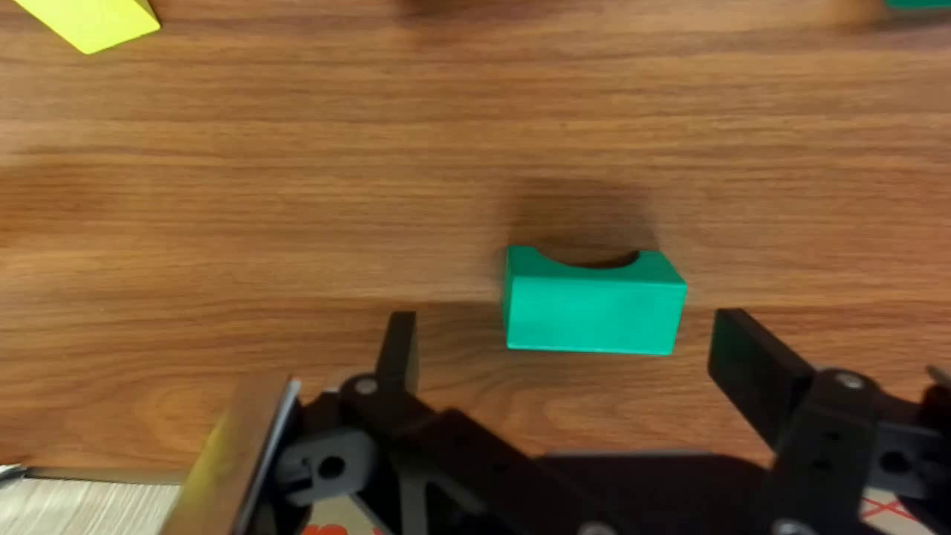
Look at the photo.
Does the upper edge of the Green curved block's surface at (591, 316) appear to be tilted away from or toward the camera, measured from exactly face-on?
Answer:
Toward.
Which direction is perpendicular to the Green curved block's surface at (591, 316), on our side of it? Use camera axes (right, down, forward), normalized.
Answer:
x=-0.01, y=0.39, z=-0.92
